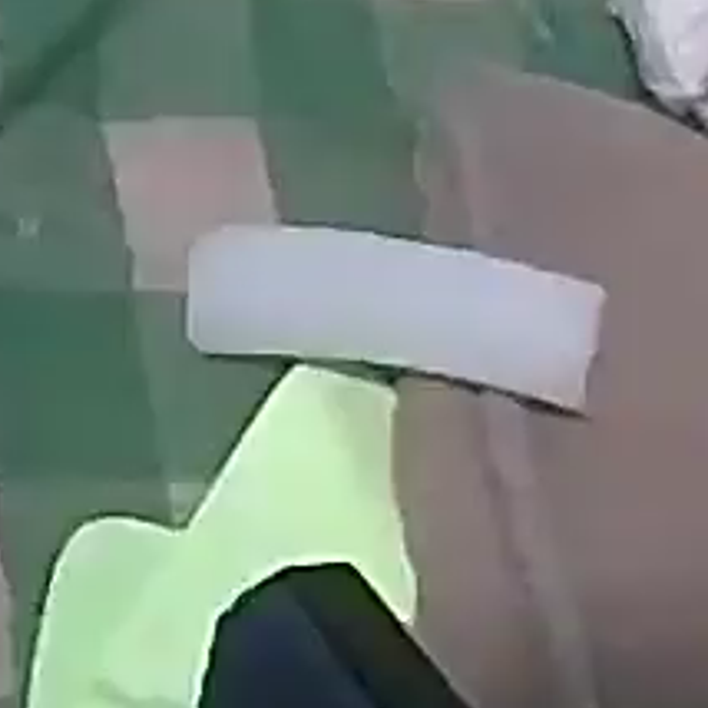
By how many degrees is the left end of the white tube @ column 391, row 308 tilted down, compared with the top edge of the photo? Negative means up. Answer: -9
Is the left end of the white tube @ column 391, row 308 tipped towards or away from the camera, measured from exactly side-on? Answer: Away
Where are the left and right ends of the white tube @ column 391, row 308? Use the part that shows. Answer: column 184, row 275 and column 597, row 340
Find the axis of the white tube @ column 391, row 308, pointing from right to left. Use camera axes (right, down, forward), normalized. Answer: (-0.97, -0.17, 0.19)
